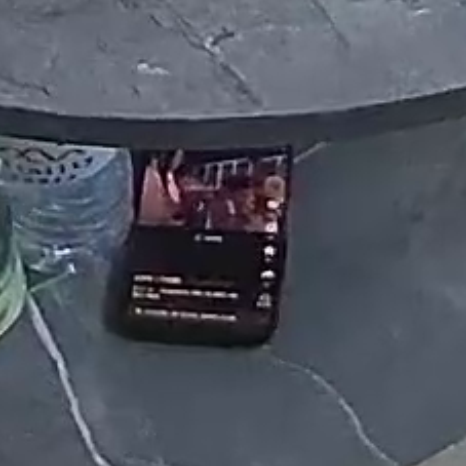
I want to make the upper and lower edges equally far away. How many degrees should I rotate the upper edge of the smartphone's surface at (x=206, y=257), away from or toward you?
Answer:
turn it 15 degrees toward me
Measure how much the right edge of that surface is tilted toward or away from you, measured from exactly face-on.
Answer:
3 degrees away
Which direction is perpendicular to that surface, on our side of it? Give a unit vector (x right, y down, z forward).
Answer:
x=0.07, y=-0.27, z=-0.96
